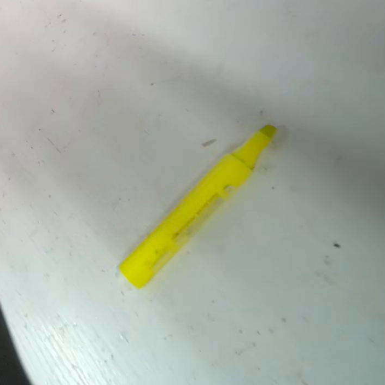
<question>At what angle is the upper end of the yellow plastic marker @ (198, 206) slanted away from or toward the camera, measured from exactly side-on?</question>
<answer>0 degrees</answer>
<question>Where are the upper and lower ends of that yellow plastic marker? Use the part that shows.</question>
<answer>(274, 127) and (128, 279)</answer>
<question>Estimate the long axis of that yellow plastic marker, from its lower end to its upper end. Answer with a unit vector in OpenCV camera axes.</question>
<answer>(0.66, -0.75, 0.01)</answer>
